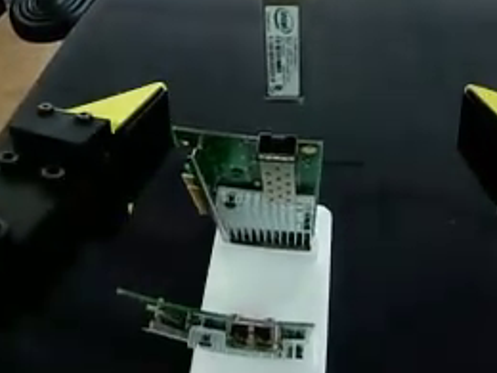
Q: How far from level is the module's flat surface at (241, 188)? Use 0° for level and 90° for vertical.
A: 86 degrees.
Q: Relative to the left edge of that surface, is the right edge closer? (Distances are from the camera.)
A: Yes.
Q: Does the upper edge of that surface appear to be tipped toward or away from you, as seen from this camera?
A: Toward.
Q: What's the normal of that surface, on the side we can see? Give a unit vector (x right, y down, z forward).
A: [-0.19, 0.85, -0.50]
